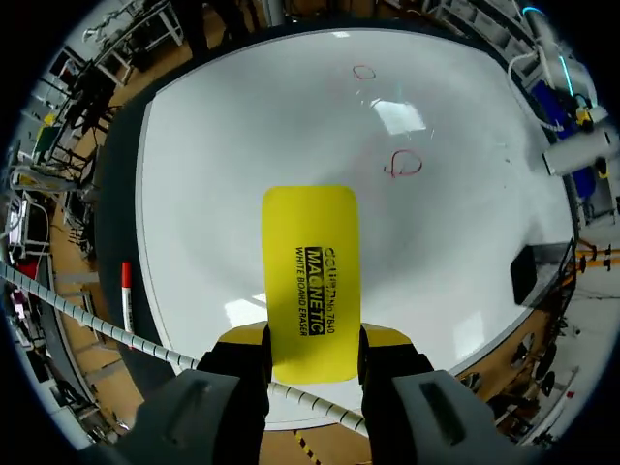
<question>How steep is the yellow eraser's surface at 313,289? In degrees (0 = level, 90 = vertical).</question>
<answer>7°.</answer>
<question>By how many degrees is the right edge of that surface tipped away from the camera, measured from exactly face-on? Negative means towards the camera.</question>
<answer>4</answer>
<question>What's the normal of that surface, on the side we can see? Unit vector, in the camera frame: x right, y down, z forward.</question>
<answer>(0.05, -0.17, -0.98)</answer>
